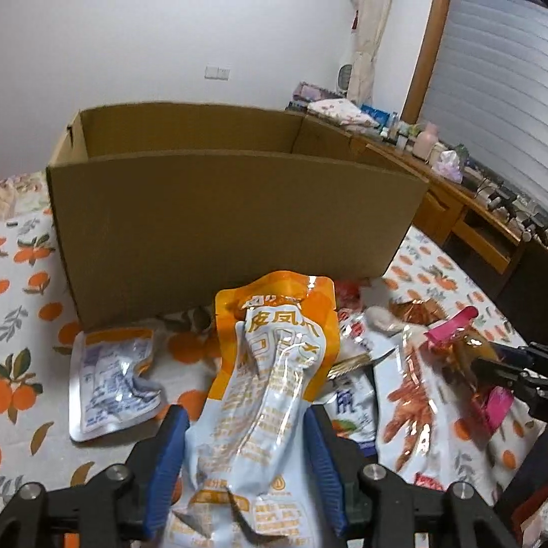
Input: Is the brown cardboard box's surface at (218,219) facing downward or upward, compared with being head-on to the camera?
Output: Downward.
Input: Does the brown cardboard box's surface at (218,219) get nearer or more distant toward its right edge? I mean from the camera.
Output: More distant.
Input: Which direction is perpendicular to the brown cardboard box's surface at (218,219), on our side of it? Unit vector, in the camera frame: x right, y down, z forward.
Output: [0.45, 0.65, -0.61]
